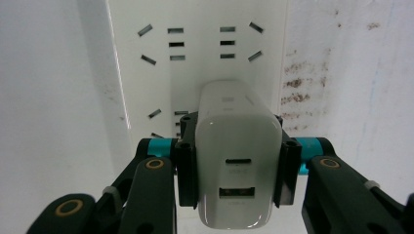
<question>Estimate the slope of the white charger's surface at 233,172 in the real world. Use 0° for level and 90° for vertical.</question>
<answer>4°</answer>
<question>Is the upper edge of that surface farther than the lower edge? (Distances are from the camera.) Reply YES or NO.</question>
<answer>NO</answer>
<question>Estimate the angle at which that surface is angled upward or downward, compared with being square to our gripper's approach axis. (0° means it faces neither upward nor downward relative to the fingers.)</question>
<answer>3° down</answer>
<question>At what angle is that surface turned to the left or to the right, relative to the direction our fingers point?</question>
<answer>1° right</answer>
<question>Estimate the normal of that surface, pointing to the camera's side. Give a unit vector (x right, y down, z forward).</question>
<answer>(0.02, 0.36, -0.93)</answer>
